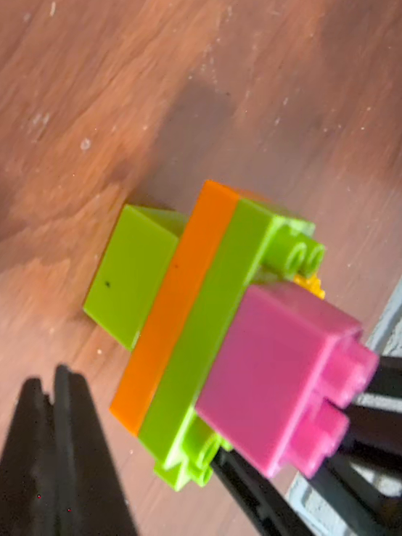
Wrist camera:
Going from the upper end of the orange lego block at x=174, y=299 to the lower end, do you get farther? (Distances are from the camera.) Yes
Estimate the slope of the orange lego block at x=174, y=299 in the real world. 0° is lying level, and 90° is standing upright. 2 degrees
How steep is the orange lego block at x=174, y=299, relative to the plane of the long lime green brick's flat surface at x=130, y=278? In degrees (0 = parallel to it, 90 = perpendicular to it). 0 degrees
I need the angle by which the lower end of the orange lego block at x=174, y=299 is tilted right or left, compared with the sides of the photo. 23 degrees left
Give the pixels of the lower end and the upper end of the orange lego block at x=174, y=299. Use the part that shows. x=121, y=426 and x=223, y=184
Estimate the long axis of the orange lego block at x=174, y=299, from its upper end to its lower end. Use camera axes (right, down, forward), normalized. x=-0.42, y=0.86, z=0.30
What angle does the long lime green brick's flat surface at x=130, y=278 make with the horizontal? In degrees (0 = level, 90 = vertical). 85 degrees
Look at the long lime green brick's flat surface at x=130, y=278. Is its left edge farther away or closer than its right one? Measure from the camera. Farther away
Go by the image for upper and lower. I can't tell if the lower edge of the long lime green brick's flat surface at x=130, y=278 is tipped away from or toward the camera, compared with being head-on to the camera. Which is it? Away
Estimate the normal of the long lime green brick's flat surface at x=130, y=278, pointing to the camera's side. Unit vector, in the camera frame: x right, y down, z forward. x=-0.41, y=0.12, z=-0.90
